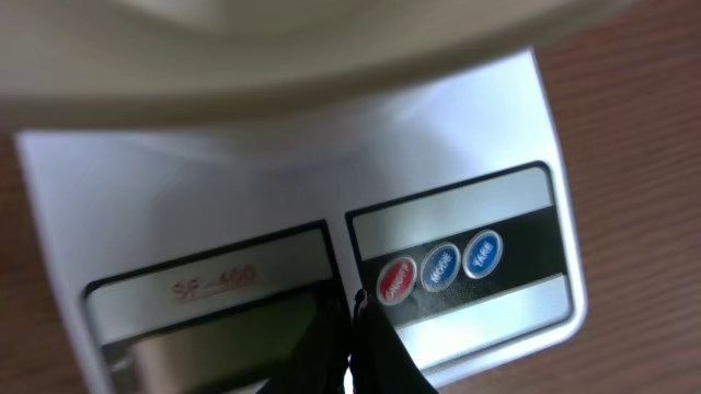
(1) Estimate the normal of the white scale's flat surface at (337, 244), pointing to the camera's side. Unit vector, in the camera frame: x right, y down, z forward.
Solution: (0.16, 0.06, -0.99)
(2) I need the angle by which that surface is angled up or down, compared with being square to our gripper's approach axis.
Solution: Up by 23 degrees
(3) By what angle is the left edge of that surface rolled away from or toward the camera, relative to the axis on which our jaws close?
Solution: Toward by 10 degrees
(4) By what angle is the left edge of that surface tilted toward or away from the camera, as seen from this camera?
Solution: Toward by 7 degrees
